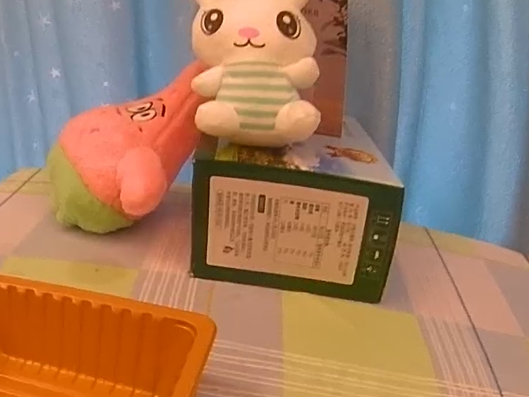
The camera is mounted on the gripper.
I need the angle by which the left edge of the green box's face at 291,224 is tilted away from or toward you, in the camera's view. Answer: 3° toward
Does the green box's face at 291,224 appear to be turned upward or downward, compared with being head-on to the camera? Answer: down
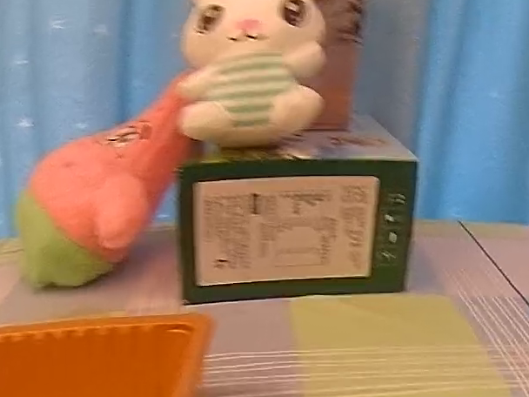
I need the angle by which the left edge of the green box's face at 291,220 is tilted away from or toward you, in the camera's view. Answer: 4° toward
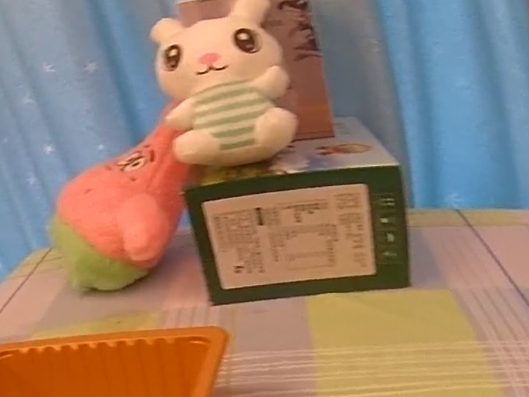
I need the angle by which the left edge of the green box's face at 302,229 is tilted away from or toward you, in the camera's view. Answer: 3° toward
